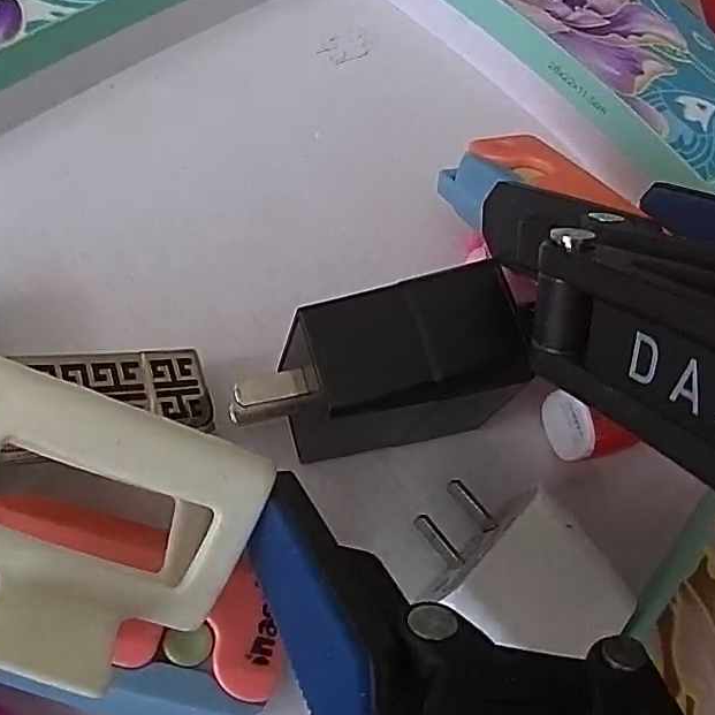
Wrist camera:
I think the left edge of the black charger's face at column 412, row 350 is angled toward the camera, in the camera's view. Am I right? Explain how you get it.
Normal (right, down, forward): [0.20, -0.33, -0.92]
Result: Yes.
